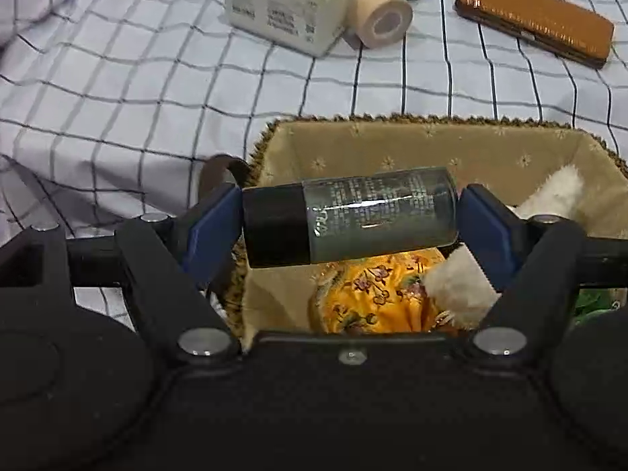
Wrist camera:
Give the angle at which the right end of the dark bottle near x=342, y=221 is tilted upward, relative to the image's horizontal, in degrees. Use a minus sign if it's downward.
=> 7
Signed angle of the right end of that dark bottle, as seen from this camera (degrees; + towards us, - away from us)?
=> -5
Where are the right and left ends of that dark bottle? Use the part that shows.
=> x=458, y=204 and x=224, y=234
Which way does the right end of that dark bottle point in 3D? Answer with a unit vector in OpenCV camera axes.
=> (0.99, -0.12, 0.02)
